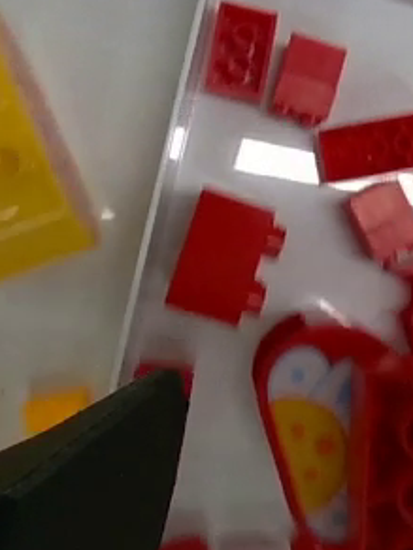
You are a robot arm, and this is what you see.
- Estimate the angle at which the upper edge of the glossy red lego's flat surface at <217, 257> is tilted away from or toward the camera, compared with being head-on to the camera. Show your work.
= Normal (right, down, forward): (0.01, 0.07, -1.00)
Result: 3° toward the camera
